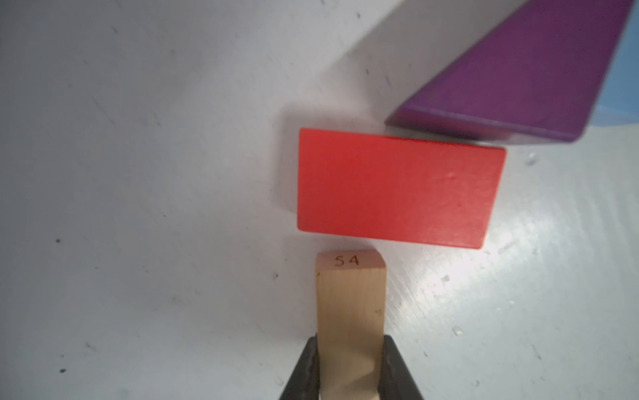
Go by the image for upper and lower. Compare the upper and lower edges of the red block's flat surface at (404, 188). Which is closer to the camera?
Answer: upper
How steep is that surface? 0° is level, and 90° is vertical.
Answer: 1°
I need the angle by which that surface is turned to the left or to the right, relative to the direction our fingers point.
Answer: 4° left
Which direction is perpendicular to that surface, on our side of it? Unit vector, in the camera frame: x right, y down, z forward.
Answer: x=-0.12, y=0.23, z=-0.97
